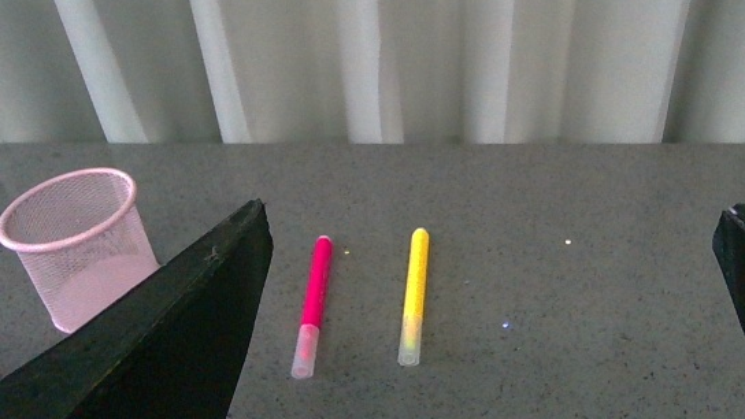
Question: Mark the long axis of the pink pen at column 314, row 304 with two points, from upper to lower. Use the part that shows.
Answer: column 326, row 236 and column 300, row 379

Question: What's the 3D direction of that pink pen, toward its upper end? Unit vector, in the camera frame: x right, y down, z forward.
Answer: (0.05, -0.68, 0.73)

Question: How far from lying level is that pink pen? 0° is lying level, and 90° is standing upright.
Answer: 4°.

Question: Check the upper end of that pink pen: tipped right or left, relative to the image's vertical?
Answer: Right.

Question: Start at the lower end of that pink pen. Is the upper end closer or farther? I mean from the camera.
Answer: Farther.

